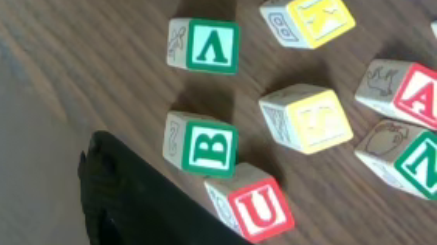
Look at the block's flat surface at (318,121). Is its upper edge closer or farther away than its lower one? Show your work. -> Normal (right, down, forward): x=0.37, y=0.16, z=-0.92
Result: Closer.
